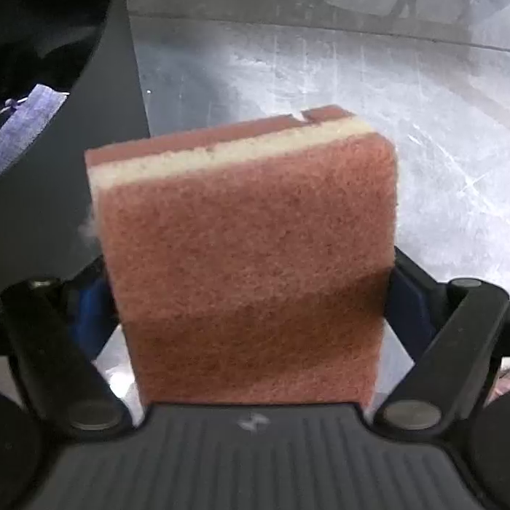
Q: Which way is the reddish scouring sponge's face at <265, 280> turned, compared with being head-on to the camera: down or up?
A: down
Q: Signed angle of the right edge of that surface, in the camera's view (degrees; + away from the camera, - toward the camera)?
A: 18
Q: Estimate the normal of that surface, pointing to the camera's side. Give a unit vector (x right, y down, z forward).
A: x=0.25, y=0.46, z=-0.85
